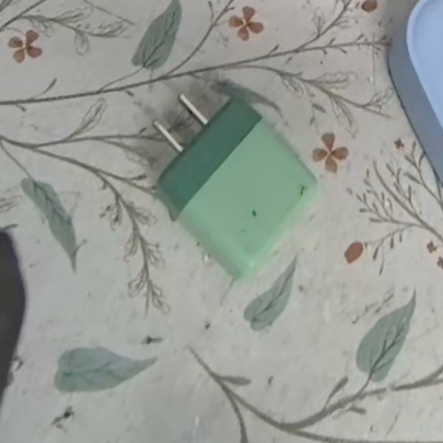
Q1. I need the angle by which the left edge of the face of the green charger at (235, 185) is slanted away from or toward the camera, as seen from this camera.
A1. toward by 8 degrees

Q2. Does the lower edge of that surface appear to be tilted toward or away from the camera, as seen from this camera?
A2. toward

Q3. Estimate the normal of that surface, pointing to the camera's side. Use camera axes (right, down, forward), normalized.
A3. [0.12, -0.11, -0.99]

